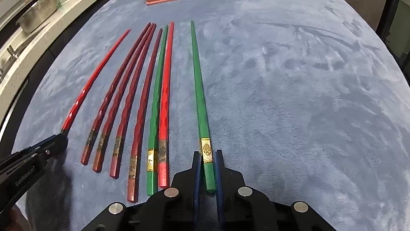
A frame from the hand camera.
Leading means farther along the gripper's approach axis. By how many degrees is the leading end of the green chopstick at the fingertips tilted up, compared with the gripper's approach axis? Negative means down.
40
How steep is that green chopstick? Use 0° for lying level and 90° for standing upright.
2°
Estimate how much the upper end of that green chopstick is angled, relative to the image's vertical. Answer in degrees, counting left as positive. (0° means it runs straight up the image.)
6
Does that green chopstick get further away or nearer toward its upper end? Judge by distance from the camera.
further away
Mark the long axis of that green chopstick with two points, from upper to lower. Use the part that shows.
(192, 20) and (211, 193)
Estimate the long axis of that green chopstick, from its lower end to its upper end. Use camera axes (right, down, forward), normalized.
x=-0.10, y=-0.82, z=0.57
